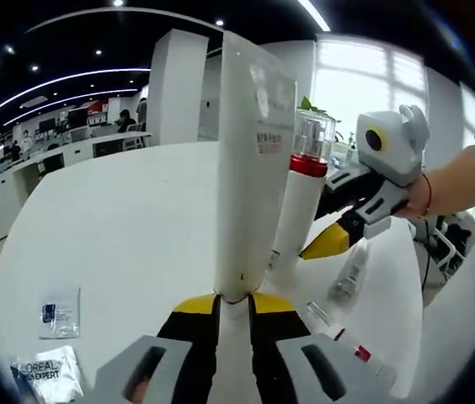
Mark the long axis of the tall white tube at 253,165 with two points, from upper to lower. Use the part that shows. 260,32 and 238,302
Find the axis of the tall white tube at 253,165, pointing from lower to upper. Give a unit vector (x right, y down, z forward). [0.06, -0.91, -0.42]
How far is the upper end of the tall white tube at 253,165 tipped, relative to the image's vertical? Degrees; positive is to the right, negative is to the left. 5
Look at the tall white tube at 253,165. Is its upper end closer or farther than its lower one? closer
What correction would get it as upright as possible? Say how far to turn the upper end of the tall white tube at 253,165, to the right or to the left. turn it 3 degrees to the right
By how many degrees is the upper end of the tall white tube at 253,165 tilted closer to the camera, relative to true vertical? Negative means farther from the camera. -1
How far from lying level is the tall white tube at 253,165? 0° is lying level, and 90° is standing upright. 87 degrees
